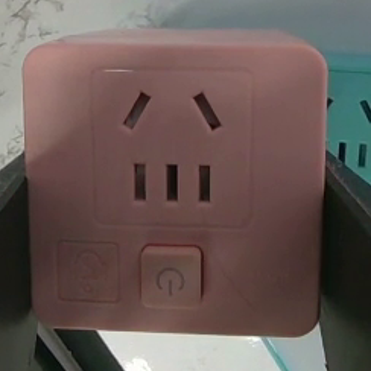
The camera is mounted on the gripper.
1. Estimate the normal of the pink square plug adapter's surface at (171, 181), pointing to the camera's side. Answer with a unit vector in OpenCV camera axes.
x=-0.04, y=0.26, z=-0.97
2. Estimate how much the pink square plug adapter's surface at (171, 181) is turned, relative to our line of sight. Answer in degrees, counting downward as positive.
15
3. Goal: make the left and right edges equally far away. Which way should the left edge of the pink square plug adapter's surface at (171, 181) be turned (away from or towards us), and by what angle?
Turn it towards us by 4°
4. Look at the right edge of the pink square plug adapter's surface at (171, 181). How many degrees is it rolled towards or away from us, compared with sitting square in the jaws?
Towards by 2°
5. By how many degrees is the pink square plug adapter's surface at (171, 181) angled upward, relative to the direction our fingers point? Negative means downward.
45
